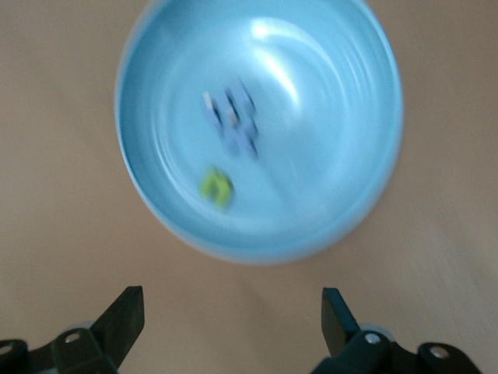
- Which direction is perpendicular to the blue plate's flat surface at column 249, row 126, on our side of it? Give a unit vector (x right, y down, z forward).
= x=-0.25, y=0.18, z=-0.95
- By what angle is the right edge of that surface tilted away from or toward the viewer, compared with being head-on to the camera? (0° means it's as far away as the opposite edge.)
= 15 deg toward.
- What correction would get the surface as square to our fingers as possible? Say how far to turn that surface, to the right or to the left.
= Turn it 14 deg right.
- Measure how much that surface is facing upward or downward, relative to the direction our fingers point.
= 6 deg down.
